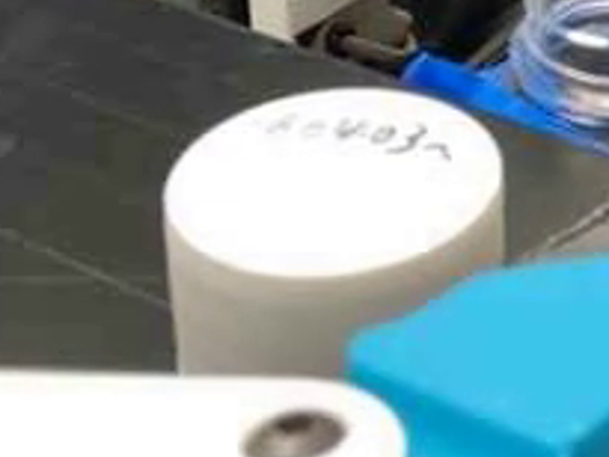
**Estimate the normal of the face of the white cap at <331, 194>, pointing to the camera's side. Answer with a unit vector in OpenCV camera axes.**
(-0.06, -0.80, -0.59)

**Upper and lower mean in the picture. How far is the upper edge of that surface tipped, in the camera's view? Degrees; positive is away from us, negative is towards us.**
55

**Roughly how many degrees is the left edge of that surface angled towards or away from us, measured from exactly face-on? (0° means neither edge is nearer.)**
5° away from us

